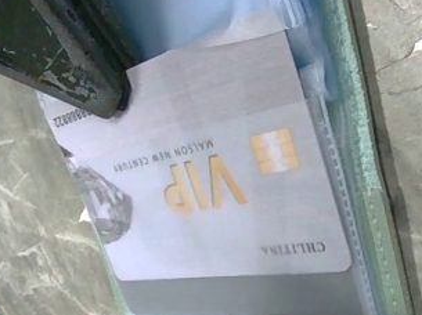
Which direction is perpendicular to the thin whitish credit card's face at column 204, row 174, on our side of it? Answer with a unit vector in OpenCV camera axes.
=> (-0.65, 0.26, -0.72)
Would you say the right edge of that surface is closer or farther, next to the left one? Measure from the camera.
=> closer
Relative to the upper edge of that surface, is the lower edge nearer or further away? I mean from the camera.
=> further away
